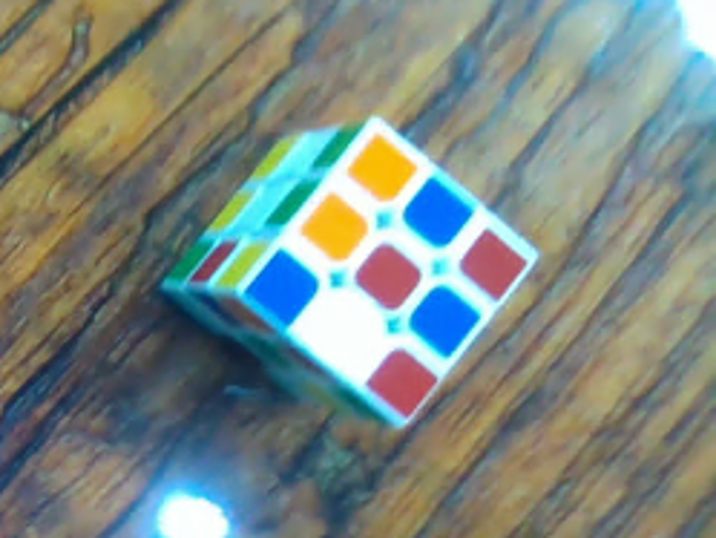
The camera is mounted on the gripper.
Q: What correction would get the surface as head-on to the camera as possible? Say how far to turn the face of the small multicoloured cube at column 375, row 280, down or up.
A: turn it up by 1 deg
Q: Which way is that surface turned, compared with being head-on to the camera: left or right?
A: right
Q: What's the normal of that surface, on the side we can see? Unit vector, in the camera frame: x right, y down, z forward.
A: x=0.44, y=0.01, z=-0.90
